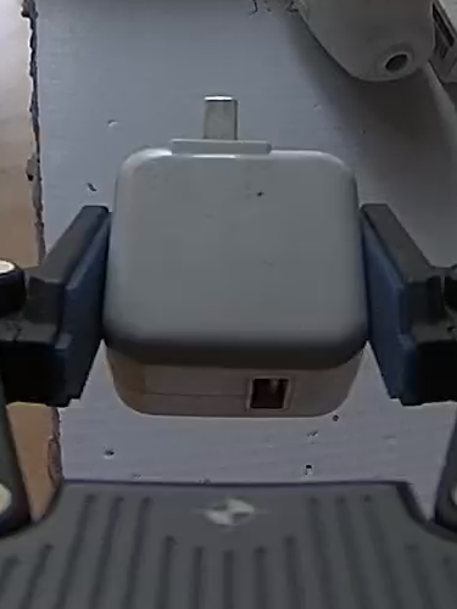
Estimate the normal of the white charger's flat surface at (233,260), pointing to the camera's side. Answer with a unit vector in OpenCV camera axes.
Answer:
(0.04, -0.51, -0.86)
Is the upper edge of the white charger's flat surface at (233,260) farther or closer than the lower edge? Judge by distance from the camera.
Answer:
Farther
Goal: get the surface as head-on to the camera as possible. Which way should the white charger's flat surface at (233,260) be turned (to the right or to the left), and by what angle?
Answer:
Turn it 3° left
